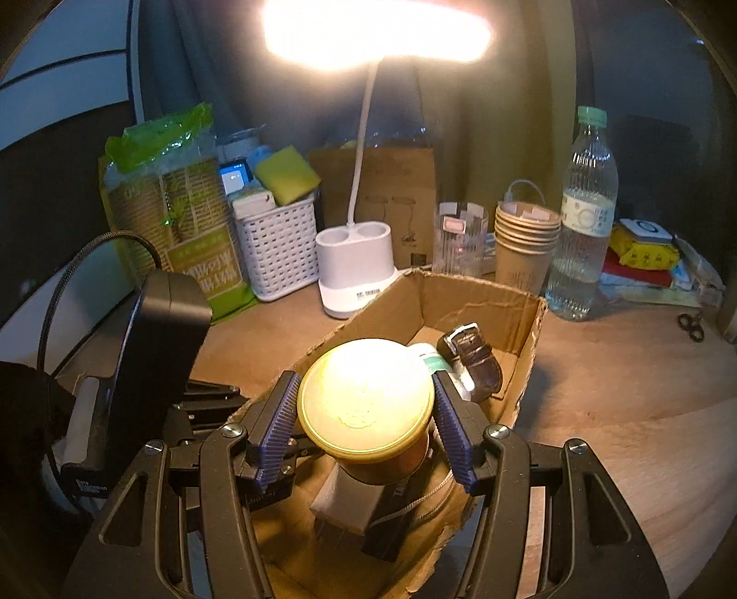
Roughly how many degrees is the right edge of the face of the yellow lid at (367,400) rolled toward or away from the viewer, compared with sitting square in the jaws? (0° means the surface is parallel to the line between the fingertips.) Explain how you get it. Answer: Normal (right, down, forward): [-0.04, -0.73, -0.69]
Line between the fingertips: [1.00, 0.00, 0.02]
Result: 3° toward the viewer
